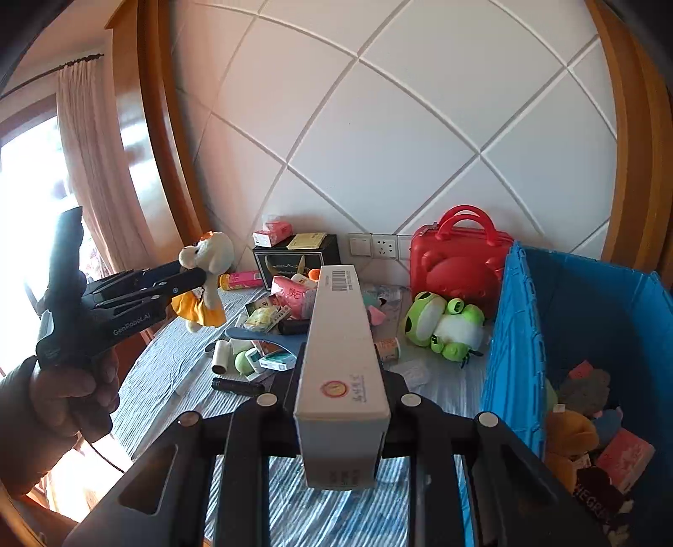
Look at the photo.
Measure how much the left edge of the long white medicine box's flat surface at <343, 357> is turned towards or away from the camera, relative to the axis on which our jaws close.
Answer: 1° away from the camera
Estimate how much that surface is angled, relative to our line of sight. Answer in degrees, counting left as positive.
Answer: -1
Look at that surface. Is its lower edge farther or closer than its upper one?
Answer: Closer
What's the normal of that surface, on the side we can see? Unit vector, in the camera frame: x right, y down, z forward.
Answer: [-0.01, -0.94, -0.34]
